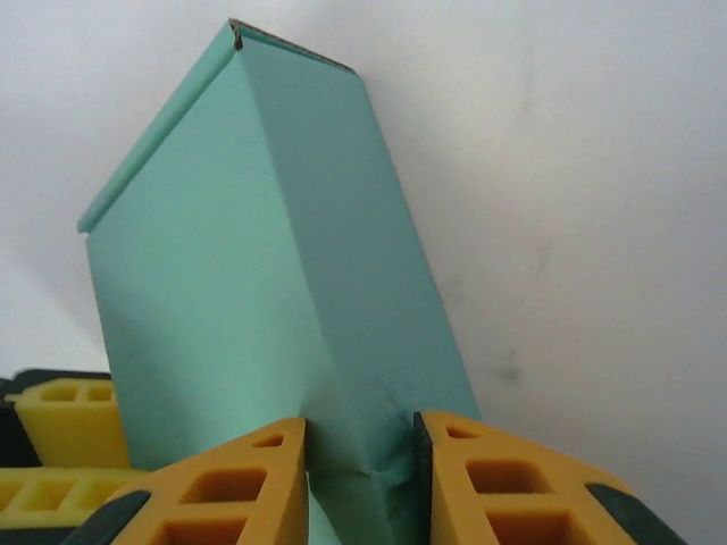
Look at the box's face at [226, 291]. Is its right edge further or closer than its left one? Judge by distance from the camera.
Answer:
Closer
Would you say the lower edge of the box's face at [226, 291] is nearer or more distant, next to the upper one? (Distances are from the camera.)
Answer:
More distant
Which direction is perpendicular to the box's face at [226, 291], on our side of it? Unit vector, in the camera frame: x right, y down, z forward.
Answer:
(-0.59, 0.11, -0.80)
